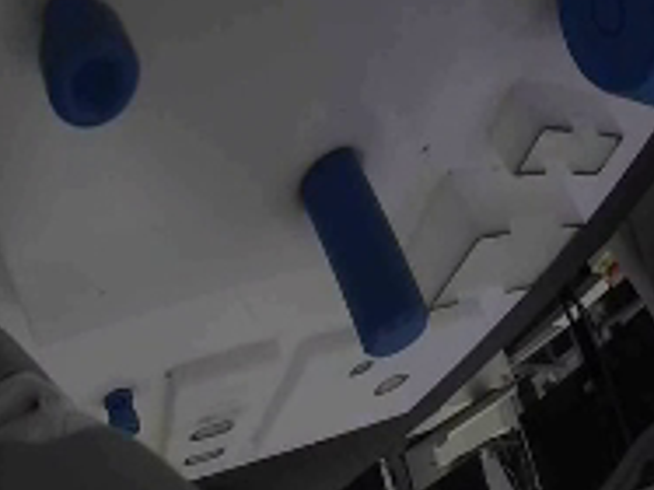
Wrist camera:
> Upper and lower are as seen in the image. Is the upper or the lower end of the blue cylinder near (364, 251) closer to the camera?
lower
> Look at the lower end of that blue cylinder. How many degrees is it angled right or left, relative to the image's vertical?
right by 24 degrees
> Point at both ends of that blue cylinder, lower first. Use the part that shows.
(403, 347) and (319, 159)
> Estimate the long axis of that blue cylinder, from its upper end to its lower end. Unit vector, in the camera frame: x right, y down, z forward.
(0.43, 0.79, -0.43)
